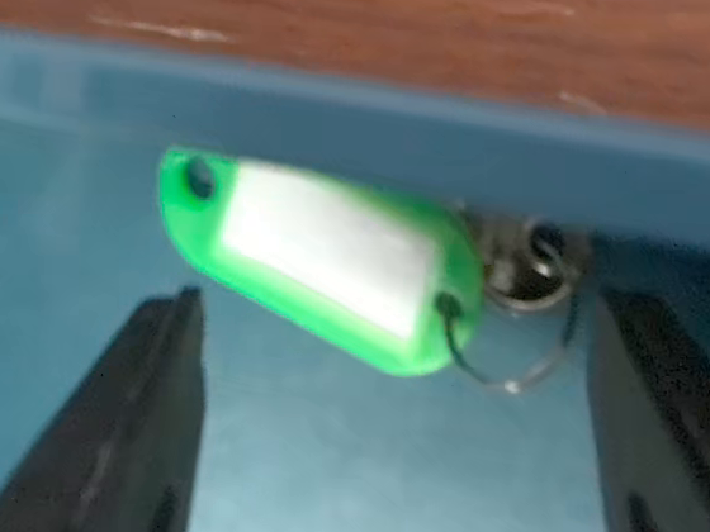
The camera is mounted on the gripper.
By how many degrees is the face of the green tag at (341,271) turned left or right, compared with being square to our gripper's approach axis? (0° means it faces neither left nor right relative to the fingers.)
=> Left by 18°.
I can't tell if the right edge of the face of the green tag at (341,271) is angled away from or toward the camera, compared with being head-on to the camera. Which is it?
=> Toward.
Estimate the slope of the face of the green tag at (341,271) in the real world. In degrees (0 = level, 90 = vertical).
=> 4°.
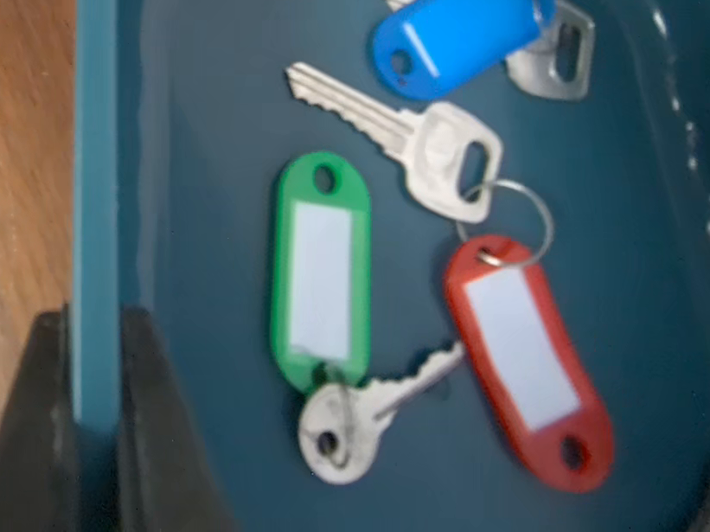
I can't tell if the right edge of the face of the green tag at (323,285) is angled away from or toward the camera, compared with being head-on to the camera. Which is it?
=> Away.
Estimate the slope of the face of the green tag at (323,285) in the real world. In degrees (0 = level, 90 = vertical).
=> 3°.
